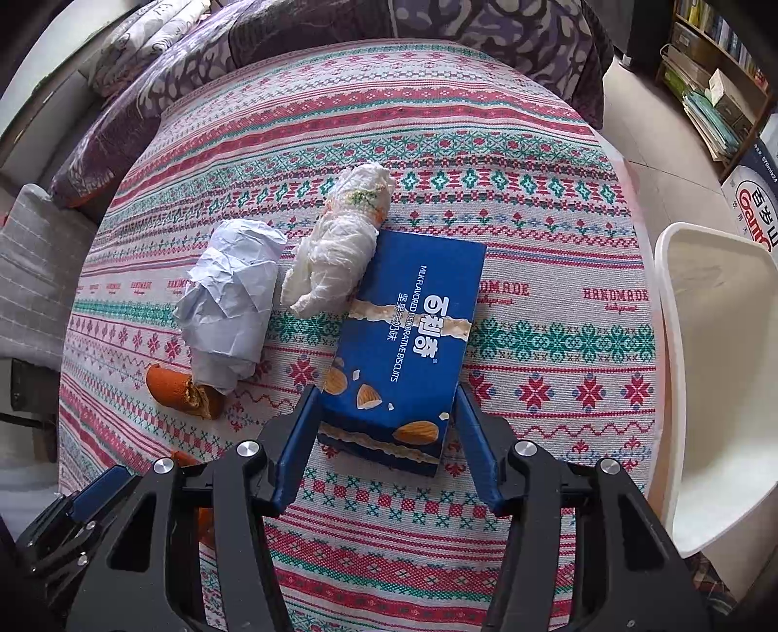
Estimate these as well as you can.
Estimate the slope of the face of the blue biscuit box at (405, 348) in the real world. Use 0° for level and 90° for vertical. 4 degrees.
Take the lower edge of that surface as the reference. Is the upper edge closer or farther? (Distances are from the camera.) Farther.
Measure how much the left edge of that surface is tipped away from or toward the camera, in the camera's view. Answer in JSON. {"direction": "away", "degrees": 8}
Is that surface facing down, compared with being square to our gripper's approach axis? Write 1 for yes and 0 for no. 0
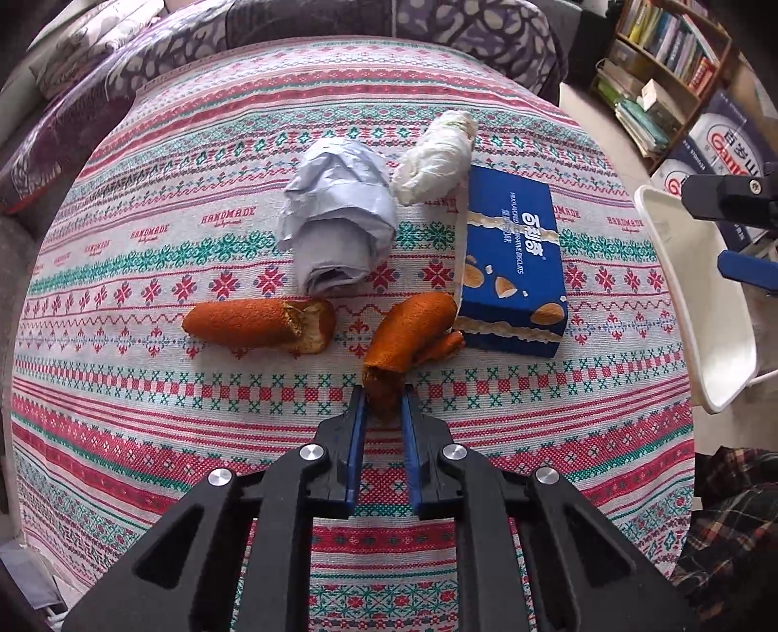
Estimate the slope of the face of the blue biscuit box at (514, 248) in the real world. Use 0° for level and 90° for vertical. 1 degree.
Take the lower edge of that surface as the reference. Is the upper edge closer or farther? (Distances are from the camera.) Farther.
